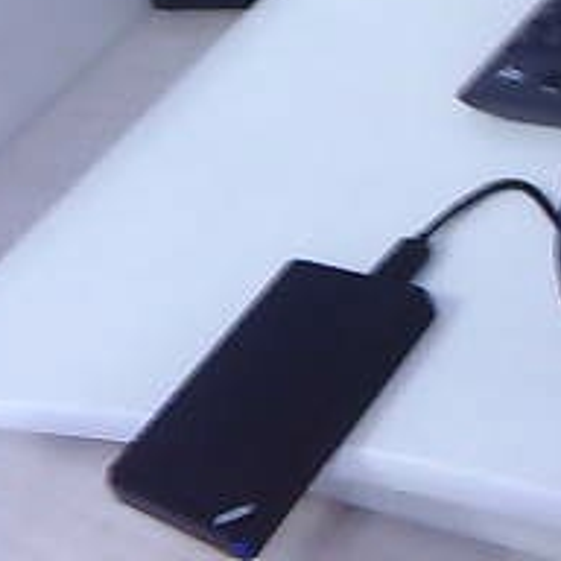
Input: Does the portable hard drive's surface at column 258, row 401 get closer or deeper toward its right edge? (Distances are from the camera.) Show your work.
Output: Normal (right, down, forward): [-0.42, -0.73, -0.55]
Result: closer
